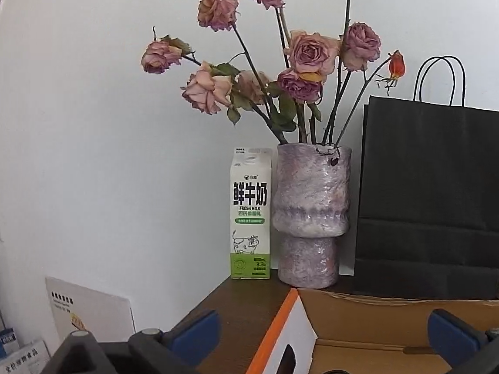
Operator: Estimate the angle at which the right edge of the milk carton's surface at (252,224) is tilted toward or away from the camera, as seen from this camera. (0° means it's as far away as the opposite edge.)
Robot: Toward by 5 degrees
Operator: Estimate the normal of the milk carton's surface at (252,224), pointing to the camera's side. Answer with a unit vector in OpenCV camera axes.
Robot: x=-0.10, y=0.06, z=-0.99
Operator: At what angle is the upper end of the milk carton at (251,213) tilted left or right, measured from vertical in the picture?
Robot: Right by 1 degree
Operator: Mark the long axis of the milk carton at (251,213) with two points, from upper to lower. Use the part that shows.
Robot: (253,148) and (250,278)
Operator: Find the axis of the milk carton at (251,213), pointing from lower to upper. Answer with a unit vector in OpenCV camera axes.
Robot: x=0.03, y=-1.00, z=-0.06
